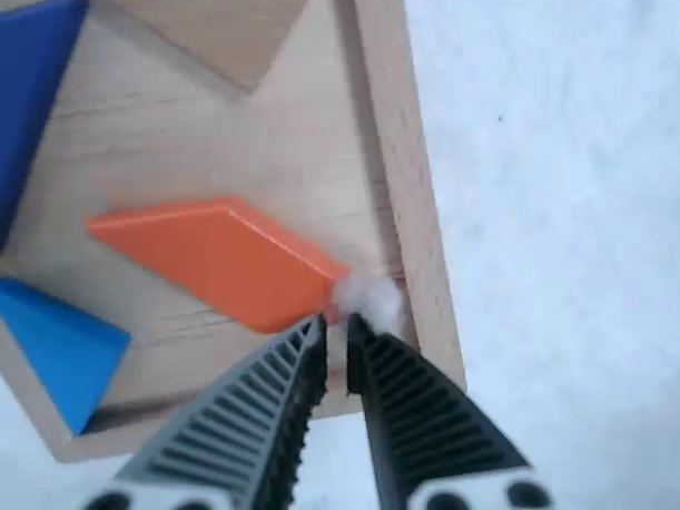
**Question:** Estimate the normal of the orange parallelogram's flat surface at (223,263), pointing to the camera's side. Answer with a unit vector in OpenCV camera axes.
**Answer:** (-0.04, 0.46, -0.89)

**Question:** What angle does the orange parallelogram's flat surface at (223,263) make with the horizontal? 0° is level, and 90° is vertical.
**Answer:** 4°

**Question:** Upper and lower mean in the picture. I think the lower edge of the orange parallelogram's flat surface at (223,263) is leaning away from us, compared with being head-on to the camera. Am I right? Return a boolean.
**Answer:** true

